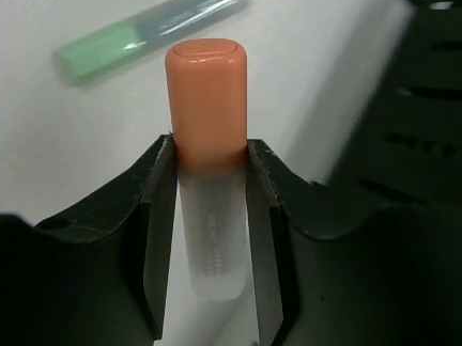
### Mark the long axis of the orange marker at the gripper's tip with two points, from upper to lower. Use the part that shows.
[205, 39] and [216, 300]

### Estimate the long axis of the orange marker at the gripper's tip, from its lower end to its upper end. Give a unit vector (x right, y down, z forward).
x=0.00, y=-0.77, z=-0.64

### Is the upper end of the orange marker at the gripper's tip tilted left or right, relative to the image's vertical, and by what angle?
Left by 2 deg.

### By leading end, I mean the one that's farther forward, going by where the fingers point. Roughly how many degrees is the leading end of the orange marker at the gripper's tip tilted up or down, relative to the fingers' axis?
Up by 69 deg.

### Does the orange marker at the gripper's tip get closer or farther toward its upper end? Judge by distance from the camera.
Closer.

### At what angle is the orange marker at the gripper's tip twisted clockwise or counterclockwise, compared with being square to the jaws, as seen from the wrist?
Counterclockwise by 1 deg.

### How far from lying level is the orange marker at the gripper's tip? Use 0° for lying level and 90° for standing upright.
23 deg.

